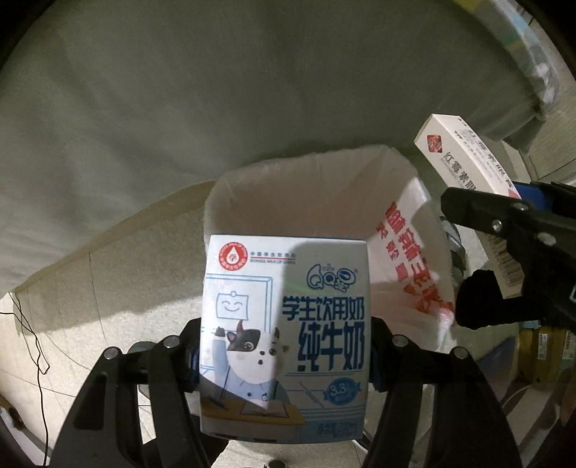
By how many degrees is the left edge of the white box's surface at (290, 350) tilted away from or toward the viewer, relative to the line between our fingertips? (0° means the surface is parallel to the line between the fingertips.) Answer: toward the viewer by 1 degree
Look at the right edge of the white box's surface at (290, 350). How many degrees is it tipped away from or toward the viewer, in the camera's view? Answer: away from the viewer by 3 degrees
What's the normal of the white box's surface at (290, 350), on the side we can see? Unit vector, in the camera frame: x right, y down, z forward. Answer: (0.04, -0.39, -0.92)
